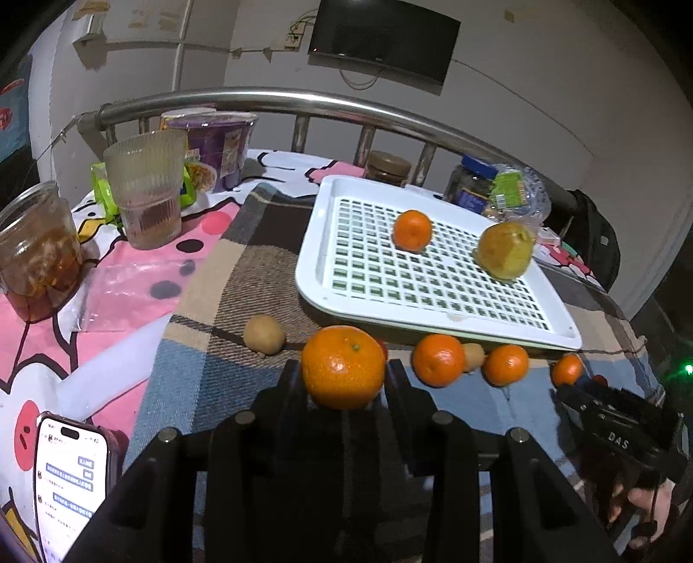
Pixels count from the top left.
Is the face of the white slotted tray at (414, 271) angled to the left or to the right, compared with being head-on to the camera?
right
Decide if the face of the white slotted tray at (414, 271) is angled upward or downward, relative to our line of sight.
up
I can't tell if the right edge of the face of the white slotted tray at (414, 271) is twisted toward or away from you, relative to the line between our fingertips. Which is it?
away
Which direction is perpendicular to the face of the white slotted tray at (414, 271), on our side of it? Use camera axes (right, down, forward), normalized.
[0.22, -0.73, -0.65]
